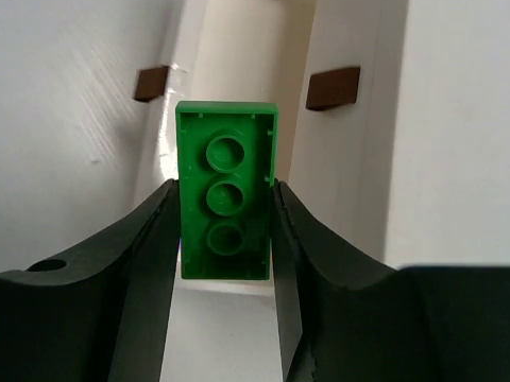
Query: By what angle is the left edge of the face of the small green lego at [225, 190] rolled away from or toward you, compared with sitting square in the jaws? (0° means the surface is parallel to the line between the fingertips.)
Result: 4° toward
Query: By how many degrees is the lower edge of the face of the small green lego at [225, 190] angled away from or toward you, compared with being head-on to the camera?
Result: 25° away
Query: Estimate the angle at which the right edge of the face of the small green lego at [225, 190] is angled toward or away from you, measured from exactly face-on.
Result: 1° away
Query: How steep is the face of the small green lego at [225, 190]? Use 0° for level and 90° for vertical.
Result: 29°
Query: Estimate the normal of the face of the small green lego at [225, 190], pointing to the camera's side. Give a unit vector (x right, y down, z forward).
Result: (0.09, 0.42, -0.91)
